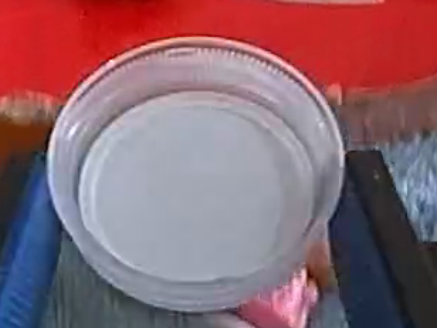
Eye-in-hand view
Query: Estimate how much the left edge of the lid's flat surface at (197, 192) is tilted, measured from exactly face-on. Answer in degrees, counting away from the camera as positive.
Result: -3
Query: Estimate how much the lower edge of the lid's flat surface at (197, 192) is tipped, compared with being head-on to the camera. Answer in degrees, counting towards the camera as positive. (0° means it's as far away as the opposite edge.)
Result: 13
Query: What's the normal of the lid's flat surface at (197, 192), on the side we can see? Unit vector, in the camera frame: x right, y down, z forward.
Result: x=0.07, y=-0.26, z=-0.96
